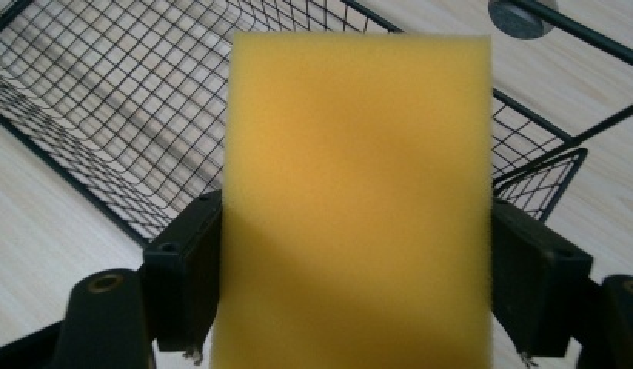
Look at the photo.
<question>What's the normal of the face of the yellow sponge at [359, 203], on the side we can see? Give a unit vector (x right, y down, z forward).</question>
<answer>x=-0.01, y=-0.06, z=-1.00</answer>
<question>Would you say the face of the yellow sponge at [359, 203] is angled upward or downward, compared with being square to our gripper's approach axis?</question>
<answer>up</answer>
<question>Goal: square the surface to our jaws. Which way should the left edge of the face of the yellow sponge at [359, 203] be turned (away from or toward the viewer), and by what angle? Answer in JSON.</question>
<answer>{"turn": "toward", "degrees": 2}</answer>
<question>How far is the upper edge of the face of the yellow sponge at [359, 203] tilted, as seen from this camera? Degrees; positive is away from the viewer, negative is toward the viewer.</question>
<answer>0</answer>
